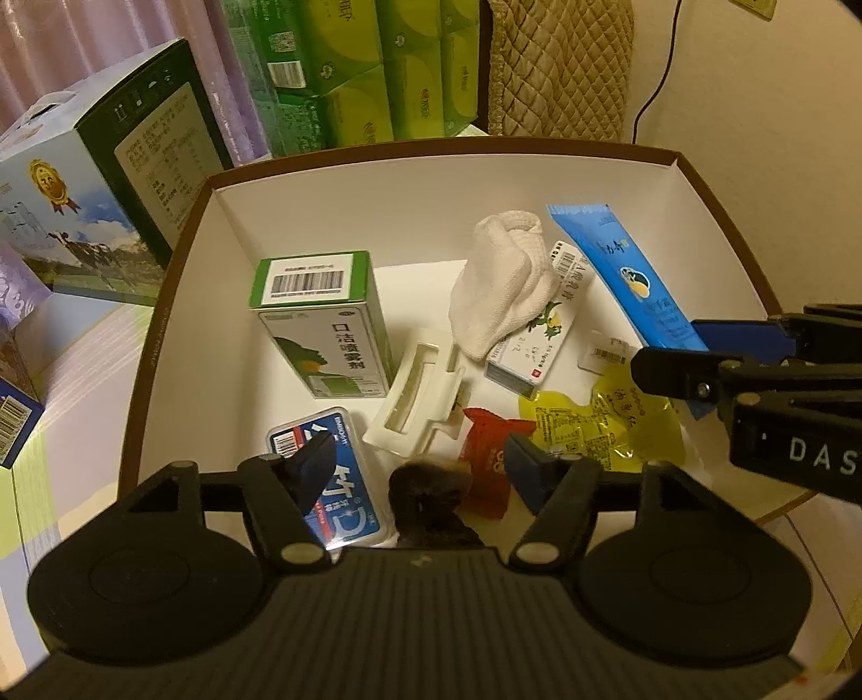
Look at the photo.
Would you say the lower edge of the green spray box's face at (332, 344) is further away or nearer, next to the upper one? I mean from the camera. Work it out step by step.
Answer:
Normal (right, down, forward): x=0.03, y=0.88, z=-0.47
Result: Further away
